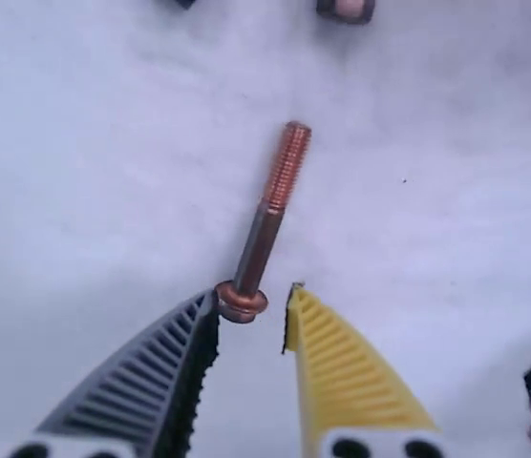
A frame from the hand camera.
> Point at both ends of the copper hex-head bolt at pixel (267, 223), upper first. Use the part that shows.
(302, 123) and (232, 321)
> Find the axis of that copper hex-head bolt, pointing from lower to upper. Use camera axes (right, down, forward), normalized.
[0.31, -0.90, -0.29]
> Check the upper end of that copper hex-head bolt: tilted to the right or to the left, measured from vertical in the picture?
Right
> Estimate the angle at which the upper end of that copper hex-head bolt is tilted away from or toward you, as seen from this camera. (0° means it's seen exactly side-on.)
Toward by 17 degrees
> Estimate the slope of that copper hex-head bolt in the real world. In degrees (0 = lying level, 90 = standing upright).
4 degrees
